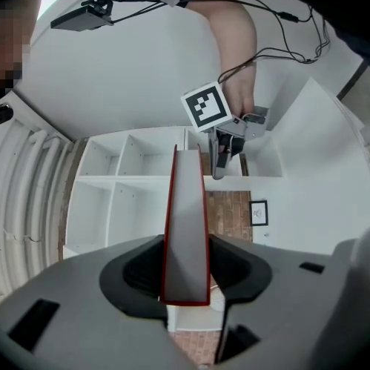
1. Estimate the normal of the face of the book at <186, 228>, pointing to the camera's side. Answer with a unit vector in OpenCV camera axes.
[-0.04, -0.55, -0.84]
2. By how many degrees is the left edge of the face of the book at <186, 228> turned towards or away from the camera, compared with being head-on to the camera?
Away from the camera by 1 deg
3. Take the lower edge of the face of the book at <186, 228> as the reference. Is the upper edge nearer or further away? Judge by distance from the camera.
Further away
